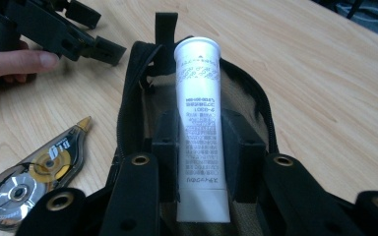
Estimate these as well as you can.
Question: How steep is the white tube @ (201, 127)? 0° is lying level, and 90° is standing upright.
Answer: 15 degrees.

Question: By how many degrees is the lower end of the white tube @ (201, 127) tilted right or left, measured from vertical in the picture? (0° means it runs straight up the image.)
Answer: 1 degree right.

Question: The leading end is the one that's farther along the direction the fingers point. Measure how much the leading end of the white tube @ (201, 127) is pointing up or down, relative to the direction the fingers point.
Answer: 52 degrees up.

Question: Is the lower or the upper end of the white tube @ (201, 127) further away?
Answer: Upper.

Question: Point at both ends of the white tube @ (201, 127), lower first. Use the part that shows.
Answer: (202, 222) and (200, 37)

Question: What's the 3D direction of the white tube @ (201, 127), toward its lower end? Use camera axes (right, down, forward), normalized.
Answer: (-0.01, 0.94, -0.34)

